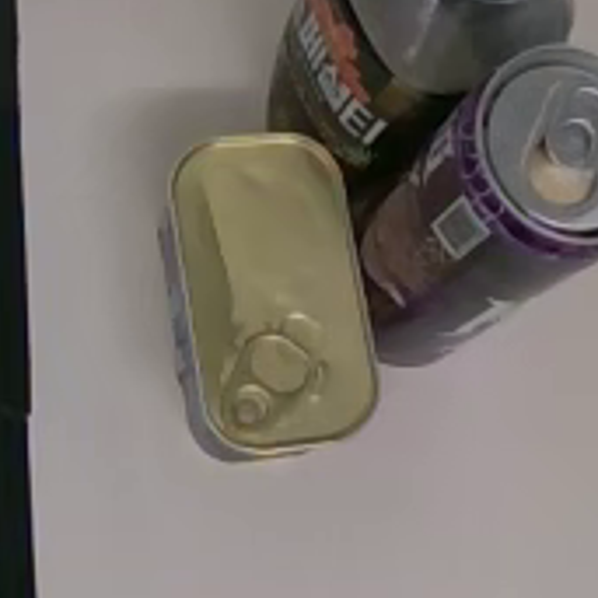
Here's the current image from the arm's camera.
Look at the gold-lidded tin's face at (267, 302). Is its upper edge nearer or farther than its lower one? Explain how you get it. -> Normal (right, down, forward): x=0.18, y=-0.22, z=-0.96
Result: Farther
